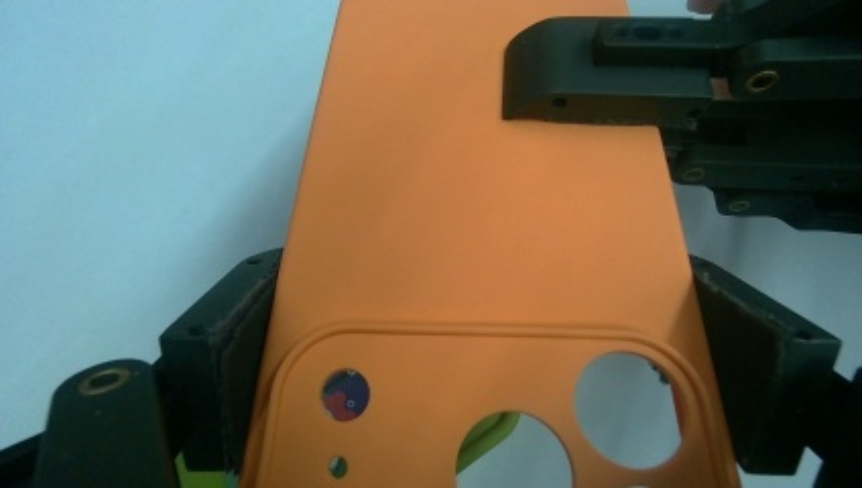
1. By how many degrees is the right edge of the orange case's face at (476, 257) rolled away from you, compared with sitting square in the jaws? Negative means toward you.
-1
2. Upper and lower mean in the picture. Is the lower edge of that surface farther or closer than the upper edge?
Closer.
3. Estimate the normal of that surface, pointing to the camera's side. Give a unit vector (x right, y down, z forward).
(-0.02, -0.38, -0.92)
